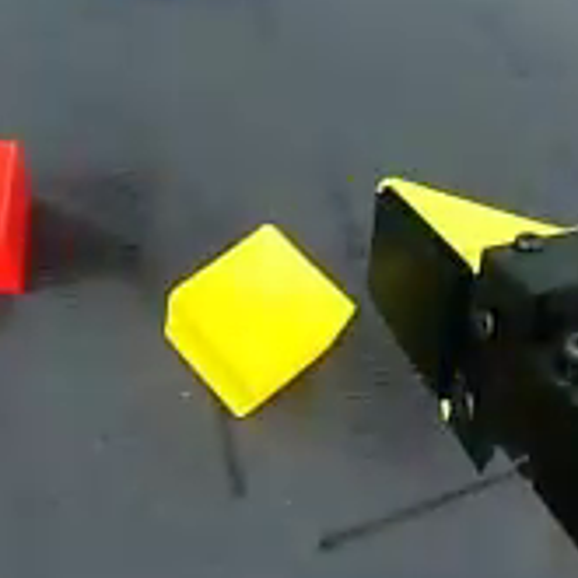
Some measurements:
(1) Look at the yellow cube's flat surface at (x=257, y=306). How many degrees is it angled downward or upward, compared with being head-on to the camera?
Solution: Up by 21 degrees
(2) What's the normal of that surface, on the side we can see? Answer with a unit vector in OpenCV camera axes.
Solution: (0.16, -0.38, -0.91)
